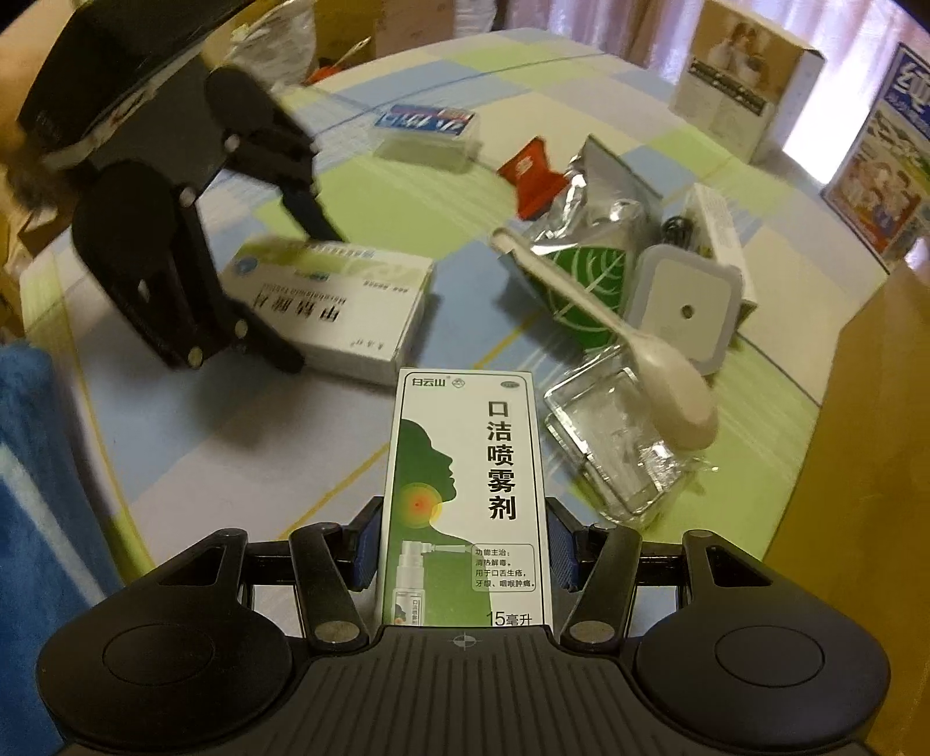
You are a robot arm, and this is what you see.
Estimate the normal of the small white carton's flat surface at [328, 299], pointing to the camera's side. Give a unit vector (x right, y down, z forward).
x=0.04, y=-0.47, z=-0.88
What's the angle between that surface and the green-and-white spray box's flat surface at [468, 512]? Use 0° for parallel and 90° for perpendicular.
11°
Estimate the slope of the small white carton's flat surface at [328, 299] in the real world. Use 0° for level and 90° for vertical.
2°
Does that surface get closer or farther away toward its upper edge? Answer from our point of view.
farther away
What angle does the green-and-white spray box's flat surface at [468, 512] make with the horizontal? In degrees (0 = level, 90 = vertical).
9°
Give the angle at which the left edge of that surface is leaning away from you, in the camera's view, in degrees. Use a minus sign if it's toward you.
-2
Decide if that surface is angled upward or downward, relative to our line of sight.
up
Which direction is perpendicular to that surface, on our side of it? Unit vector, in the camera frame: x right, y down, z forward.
x=0.02, y=-0.63, z=-0.78
